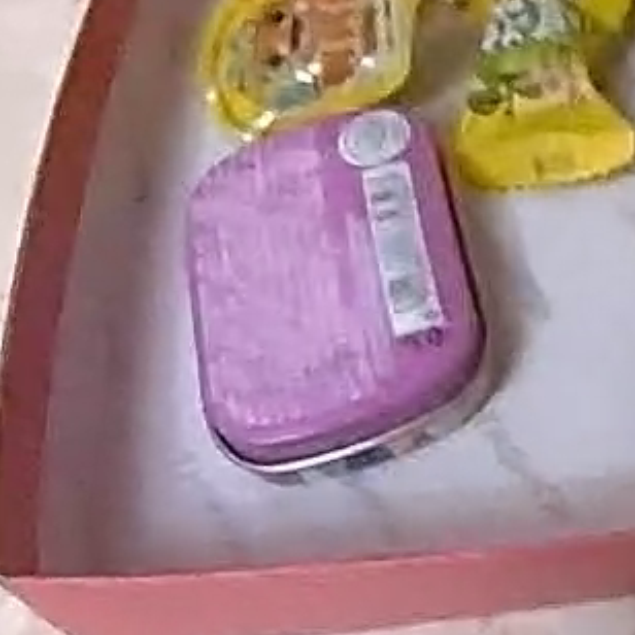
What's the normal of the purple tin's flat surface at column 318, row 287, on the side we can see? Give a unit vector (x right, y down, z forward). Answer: (-0.32, -0.50, -0.81)
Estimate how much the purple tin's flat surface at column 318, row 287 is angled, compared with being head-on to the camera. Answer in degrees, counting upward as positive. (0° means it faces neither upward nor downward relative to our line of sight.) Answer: 33
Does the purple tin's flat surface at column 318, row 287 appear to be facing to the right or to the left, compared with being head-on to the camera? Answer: to the left
